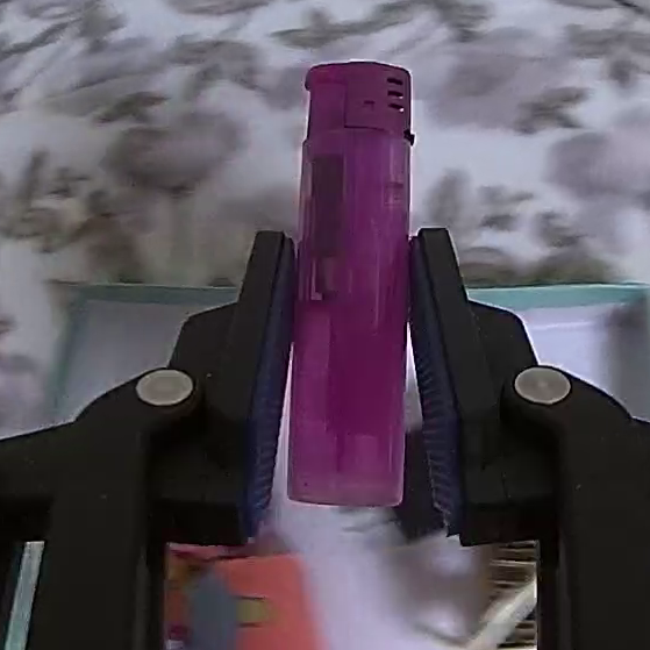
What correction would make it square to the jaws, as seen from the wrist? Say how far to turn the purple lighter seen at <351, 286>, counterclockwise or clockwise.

turn it 3° counterclockwise

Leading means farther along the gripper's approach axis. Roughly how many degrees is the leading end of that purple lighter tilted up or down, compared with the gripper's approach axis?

55° up

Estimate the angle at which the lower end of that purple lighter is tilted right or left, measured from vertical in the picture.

2° left

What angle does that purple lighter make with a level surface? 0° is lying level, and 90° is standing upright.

18°

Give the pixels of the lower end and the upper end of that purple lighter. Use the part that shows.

<342, 508> and <360, 61>

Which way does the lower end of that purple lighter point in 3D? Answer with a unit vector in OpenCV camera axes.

x=-0.05, y=1.00, z=0.01

